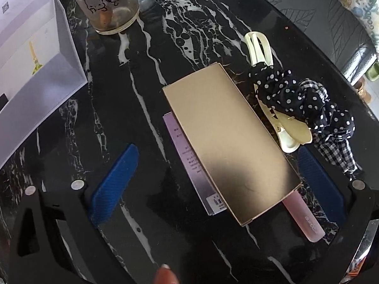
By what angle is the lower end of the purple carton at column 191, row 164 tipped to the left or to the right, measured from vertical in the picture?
28° right

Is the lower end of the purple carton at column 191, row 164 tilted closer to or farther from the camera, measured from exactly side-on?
closer

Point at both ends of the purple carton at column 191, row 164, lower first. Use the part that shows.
column 219, row 213 and column 166, row 113

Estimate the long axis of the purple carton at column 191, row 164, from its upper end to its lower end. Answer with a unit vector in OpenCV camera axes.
(0.43, 0.86, -0.28)

